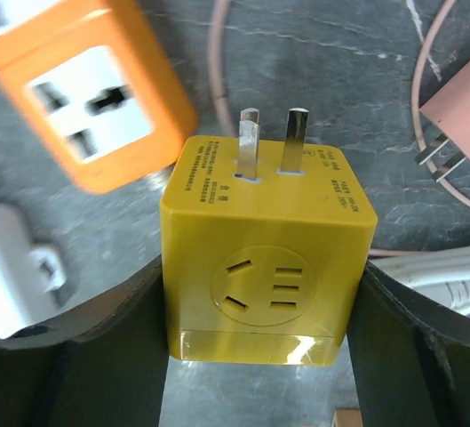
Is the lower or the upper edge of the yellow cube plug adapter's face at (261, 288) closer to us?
The upper edge
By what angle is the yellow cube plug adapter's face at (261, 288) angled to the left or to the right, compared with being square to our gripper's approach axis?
To the right by 2 degrees
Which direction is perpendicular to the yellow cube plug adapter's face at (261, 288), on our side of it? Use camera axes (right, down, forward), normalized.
[-0.03, 0.46, -0.89]
